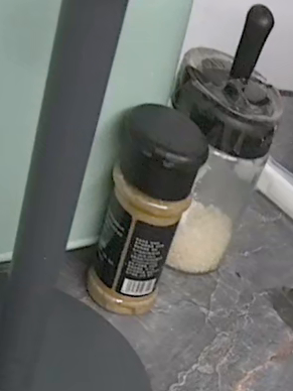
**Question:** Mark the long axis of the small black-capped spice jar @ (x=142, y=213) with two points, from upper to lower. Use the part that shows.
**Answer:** (x=169, y=107) and (x=116, y=313)

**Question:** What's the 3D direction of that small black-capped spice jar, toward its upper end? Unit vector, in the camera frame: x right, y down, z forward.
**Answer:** (0.25, -0.80, -0.54)

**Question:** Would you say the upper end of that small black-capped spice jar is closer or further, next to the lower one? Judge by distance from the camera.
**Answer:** closer

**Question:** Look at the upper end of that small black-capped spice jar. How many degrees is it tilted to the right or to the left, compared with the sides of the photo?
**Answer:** 14 degrees to the right

